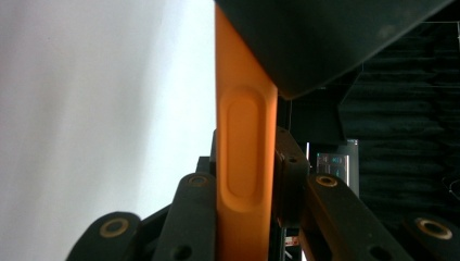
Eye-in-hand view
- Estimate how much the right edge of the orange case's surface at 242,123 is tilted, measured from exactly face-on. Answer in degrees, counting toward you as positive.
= 1
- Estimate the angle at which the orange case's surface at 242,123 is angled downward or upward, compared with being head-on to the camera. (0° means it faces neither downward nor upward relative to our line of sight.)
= 15 degrees down
